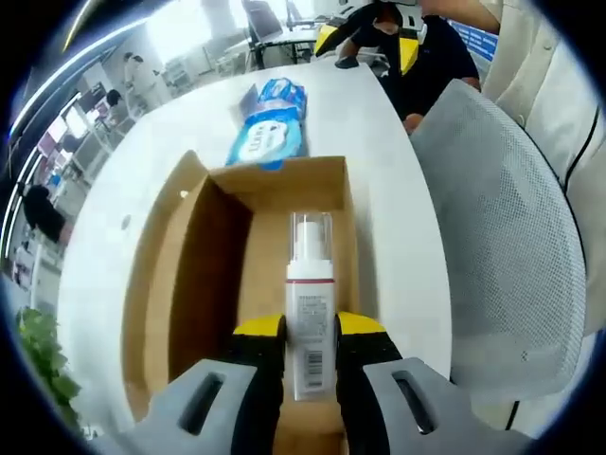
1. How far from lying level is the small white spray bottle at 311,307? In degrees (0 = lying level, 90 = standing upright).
6°
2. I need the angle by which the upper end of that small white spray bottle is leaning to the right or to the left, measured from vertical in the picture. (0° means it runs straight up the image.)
0°
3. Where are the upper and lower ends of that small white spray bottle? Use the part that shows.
310,212 and 312,400
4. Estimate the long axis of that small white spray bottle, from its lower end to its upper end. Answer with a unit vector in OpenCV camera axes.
x=0.01, y=-0.93, z=0.36
